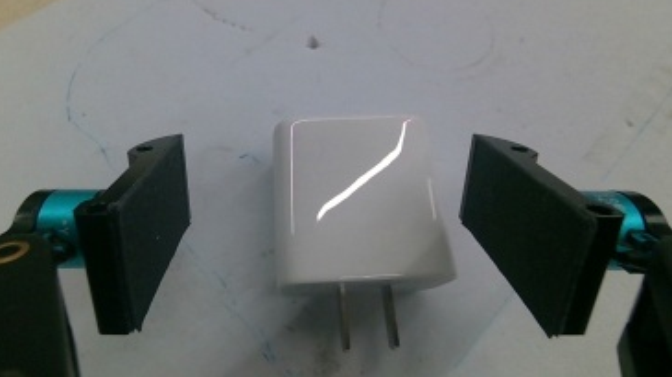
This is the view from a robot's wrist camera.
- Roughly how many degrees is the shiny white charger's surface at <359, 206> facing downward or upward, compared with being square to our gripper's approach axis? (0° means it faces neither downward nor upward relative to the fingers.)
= Up by 43°.
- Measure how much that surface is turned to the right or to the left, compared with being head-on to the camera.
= Right by 11°.
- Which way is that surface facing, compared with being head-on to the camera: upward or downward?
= Up.
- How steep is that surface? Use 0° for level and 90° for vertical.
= 1°.
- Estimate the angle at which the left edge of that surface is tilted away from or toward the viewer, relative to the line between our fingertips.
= Toward by 1°.
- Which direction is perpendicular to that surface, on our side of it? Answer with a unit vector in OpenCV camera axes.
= x=0.12, y=-0.35, z=-0.93
